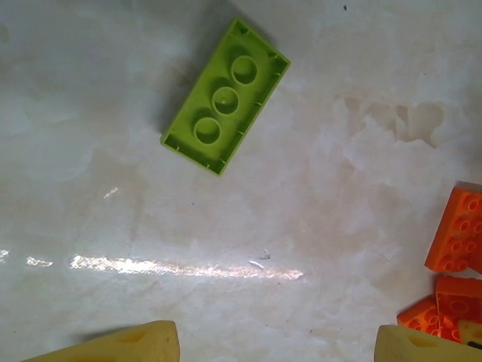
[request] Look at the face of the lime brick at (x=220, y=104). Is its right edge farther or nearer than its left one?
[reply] farther
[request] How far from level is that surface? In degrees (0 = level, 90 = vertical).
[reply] 4 degrees
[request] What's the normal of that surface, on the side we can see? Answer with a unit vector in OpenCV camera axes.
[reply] (0.23, 0.23, -0.95)
